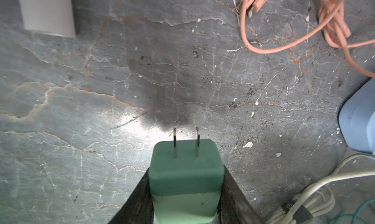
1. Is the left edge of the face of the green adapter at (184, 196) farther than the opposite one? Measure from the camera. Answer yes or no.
no
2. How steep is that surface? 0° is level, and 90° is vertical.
9 degrees
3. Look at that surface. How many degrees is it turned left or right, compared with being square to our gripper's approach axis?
right by 5 degrees
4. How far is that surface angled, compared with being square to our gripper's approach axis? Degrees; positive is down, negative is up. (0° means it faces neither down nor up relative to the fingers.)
-3
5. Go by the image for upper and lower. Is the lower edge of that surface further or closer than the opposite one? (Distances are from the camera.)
further
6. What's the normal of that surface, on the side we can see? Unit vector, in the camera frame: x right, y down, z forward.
x=0.10, y=0.46, z=-0.88
